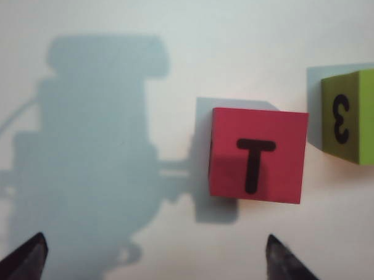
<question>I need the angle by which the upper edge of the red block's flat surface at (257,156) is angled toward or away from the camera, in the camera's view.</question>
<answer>toward the camera by 7 degrees</answer>
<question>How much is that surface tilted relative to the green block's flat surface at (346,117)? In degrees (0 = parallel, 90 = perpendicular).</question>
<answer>90 degrees</answer>
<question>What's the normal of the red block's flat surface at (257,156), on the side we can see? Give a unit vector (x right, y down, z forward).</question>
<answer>[-0.08, 0.07, -0.99]</answer>
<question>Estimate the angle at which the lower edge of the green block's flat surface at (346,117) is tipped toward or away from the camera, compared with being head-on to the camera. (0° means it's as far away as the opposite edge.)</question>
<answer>away from the camera by 3 degrees</answer>
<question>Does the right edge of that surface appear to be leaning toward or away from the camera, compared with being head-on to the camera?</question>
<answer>toward the camera</answer>
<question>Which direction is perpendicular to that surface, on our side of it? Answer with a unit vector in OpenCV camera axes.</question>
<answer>[-1.00, 0.03, 0.09]</answer>
